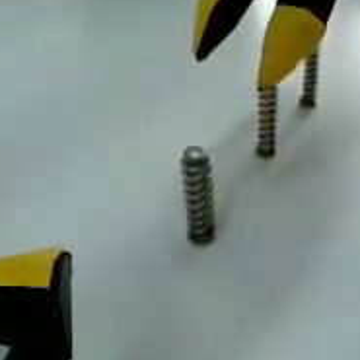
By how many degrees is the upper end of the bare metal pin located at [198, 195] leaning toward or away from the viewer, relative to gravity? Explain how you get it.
Ends: upper [195, 146]; lower [202, 244]
Axis, lower to upper (right, down, forward): [-0.07, -0.79, -0.61]
Up: [-0.10, -0.79, -0.61]
Result: 0°
